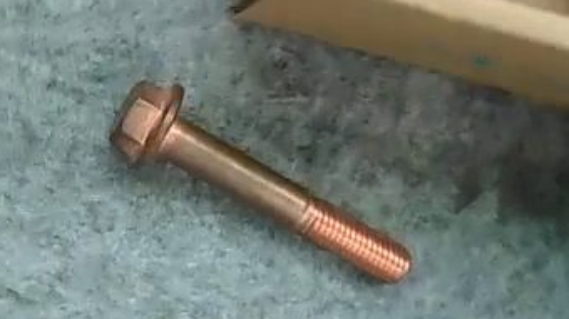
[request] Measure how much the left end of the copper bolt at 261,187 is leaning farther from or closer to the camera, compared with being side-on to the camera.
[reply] 15° closer to the camera
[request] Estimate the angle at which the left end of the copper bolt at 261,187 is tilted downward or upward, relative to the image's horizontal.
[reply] 30° upward
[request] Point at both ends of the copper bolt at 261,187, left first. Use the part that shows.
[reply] 121,105 and 407,272
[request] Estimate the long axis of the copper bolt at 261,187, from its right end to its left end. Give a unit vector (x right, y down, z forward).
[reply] x=-0.82, y=-0.50, z=-0.26
